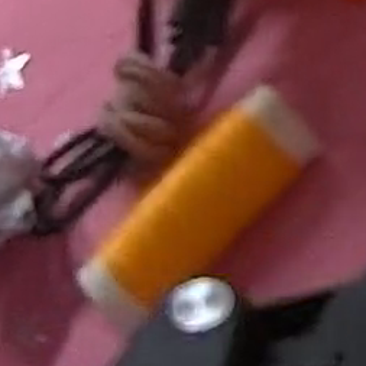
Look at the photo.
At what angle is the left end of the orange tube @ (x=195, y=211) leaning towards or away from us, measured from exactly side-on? 6 deg away.
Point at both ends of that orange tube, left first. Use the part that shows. (x=97, y=309) and (x=297, y=114)
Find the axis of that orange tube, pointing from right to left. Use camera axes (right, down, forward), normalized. x=-0.74, y=0.66, z=0.09
